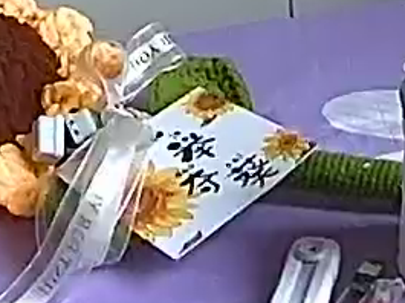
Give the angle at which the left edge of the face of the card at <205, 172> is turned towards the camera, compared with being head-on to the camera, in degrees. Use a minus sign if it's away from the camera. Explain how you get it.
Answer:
Normal (right, down, forward): x=-0.05, y=-0.77, z=-0.64
Result: -4
